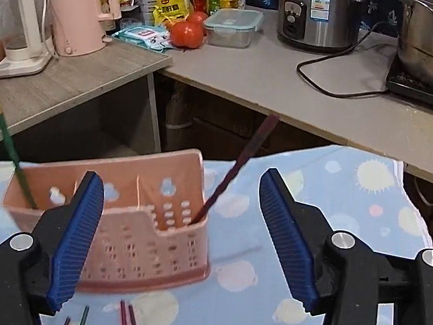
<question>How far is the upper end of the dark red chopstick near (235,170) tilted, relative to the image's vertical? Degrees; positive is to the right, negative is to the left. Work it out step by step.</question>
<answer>Ends: upper (276,113); lower (192,224)
Result: 37</answer>
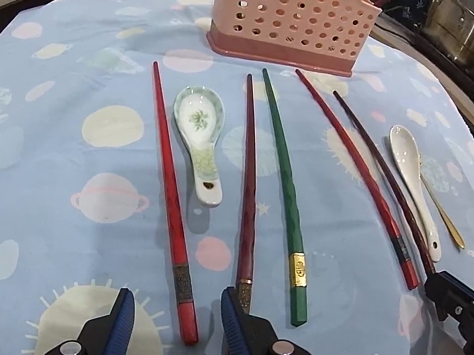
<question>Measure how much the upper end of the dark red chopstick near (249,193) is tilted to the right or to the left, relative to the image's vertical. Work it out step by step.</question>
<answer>Ends: upper (248,74); lower (241,313)
Result: 2° to the right</answer>
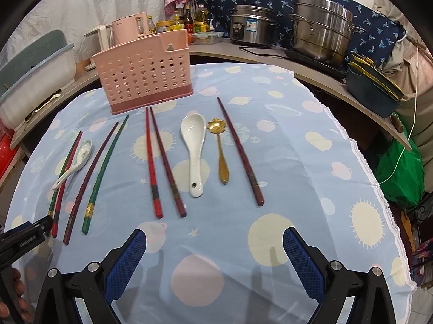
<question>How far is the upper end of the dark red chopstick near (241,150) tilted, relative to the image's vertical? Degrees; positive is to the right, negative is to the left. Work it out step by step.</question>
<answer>Ends: upper (217,96); lower (262,205)
Result: -22</answer>
